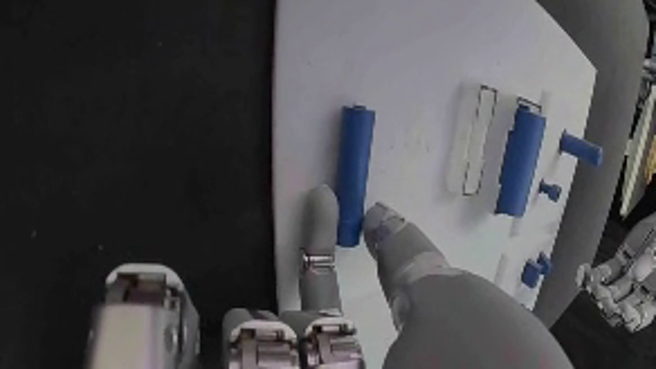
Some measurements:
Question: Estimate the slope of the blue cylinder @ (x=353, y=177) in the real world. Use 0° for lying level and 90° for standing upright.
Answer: 0°

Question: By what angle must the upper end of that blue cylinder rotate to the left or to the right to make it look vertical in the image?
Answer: Turn it left by 5°

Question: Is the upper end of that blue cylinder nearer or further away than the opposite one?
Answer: Nearer

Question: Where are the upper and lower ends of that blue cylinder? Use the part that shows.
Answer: (x=358, y=106) and (x=347, y=246)

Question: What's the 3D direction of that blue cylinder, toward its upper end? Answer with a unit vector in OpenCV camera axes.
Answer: [0.06, -0.96, -0.27]

